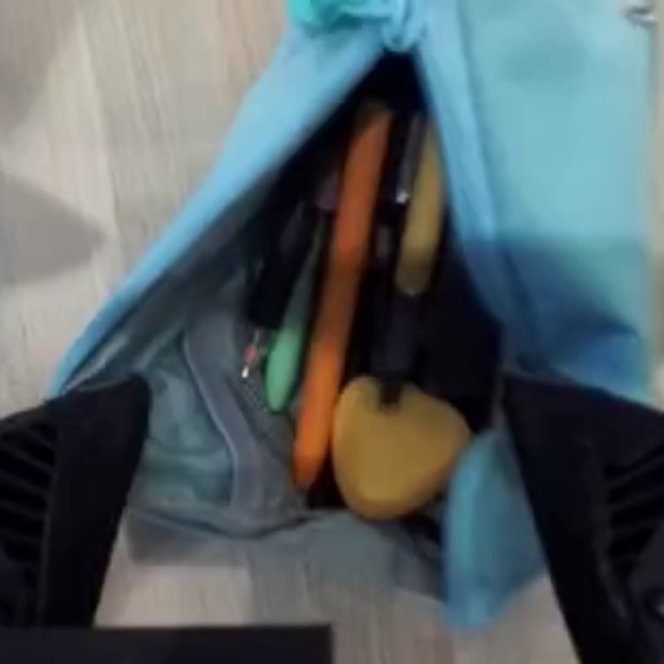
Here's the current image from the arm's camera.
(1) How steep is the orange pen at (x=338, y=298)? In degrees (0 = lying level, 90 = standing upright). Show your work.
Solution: Ends: upper (x=375, y=102); lower (x=302, y=489)
Axis, lower to upper (right, down, forward): (0.18, -0.96, -0.23)
Up: (-0.10, 0.09, -0.99)
Result: 7 degrees.
